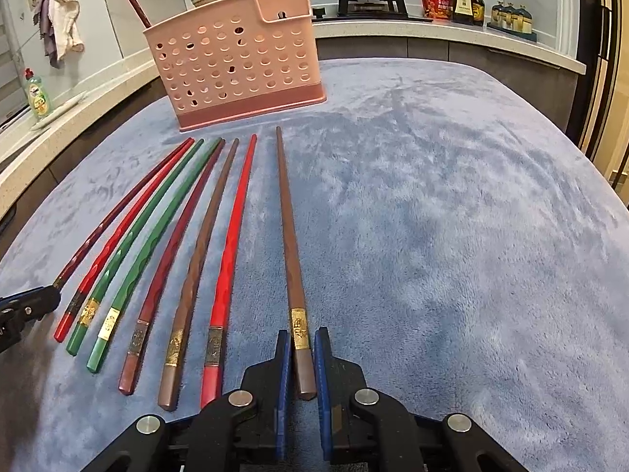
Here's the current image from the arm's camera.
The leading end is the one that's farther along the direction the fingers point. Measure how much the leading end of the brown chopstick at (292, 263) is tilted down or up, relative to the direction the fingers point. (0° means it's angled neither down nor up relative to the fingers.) 34° up
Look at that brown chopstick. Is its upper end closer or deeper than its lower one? deeper
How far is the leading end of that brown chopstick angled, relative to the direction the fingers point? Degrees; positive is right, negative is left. -7
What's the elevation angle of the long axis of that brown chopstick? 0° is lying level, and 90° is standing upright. 1°
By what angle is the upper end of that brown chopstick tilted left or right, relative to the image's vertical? 6° left
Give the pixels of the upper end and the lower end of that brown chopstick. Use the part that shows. (279, 126) and (307, 400)
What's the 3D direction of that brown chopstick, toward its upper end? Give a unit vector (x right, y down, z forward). x=-0.13, y=-0.67, z=0.73
